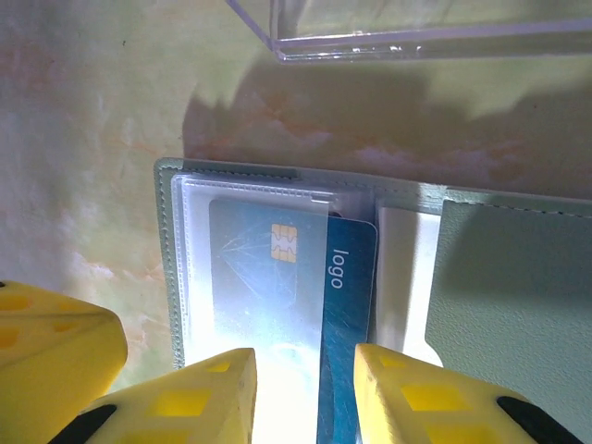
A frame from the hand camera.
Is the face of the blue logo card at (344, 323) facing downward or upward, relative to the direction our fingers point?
upward
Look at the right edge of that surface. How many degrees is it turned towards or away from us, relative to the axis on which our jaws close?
towards us by 27°
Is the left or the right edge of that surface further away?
the left edge
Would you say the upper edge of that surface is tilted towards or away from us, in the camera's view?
towards us
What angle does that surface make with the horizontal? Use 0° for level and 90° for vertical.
2°
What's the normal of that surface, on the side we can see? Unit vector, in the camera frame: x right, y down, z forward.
(-0.46, 0.23, -0.86)
